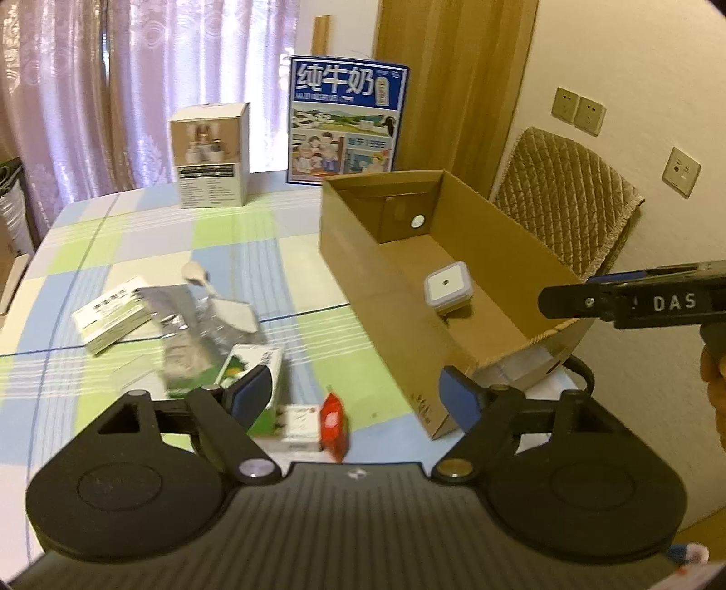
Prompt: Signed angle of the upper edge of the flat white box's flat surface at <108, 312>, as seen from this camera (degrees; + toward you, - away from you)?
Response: -46

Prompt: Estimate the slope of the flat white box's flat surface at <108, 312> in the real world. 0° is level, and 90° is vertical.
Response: 3 degrees

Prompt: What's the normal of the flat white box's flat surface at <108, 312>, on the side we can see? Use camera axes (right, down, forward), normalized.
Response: (0.16, -0.71, -0.69)

